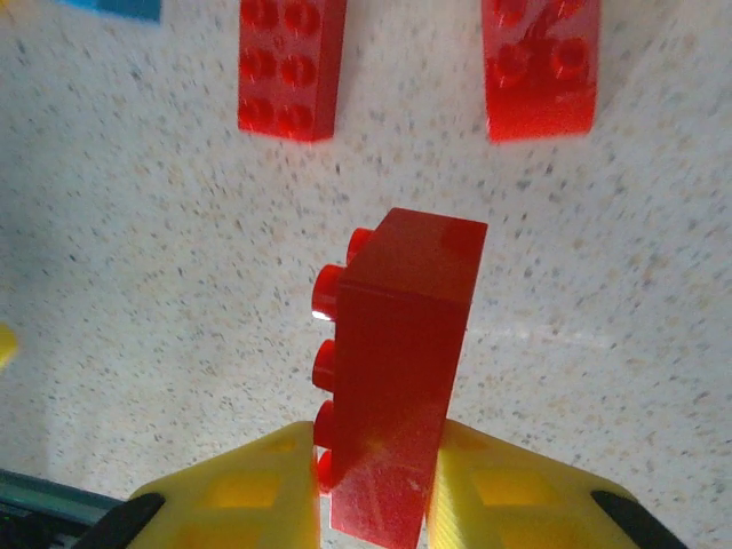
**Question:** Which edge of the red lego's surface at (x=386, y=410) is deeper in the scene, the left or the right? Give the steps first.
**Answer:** Normal (right, down, forward): (-0.27, 0.47, -0.84)
Result: left

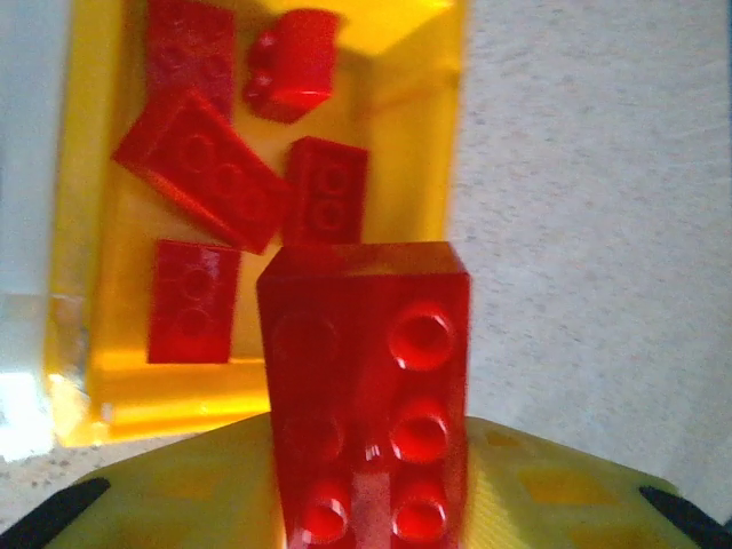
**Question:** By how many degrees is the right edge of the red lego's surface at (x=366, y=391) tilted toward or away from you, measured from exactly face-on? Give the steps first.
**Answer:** Normal (right, down, forward): (0.05, 0.23, -0.97)
Result: 3° away

